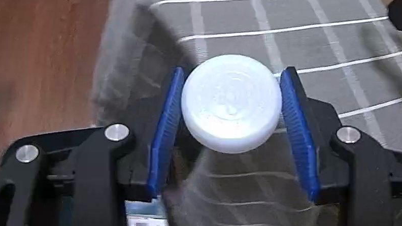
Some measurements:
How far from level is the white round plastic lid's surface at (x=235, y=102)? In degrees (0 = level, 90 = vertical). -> 11°
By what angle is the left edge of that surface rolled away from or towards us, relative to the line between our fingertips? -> away from us by 3°
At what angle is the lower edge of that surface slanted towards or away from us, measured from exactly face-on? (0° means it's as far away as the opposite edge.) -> towards us by 19°
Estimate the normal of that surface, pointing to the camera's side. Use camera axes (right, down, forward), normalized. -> (-0.12, -0.30, -0.95)
